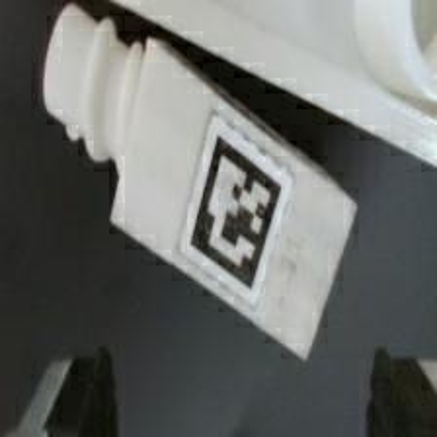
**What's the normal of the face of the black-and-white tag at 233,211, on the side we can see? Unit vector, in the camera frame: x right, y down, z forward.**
[-0.01, 0.26, -0.96]

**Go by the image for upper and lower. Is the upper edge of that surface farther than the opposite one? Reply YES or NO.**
NO

